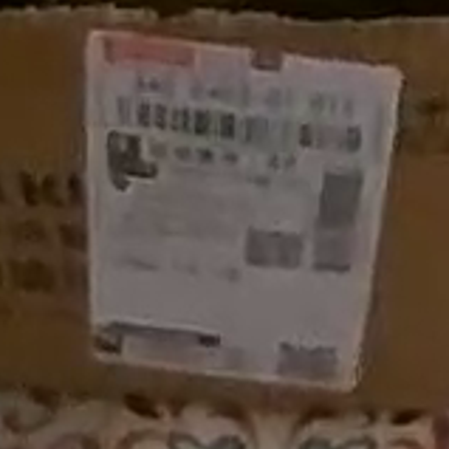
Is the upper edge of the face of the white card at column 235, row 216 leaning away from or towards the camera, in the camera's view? Towards.
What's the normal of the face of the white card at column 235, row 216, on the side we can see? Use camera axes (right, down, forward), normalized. [-0.11, 0.74, -0.66]
